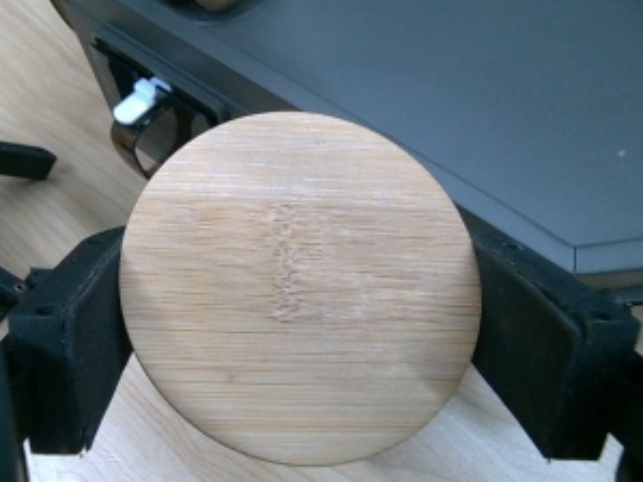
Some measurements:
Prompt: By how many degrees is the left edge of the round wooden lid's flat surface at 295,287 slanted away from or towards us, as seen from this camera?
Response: Towards by 7°

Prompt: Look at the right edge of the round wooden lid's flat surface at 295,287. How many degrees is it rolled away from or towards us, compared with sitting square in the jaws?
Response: Away by 1°

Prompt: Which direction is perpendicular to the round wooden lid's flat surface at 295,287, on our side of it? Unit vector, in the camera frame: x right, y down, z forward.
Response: x=0.17, y=-0.07, z=-0.98

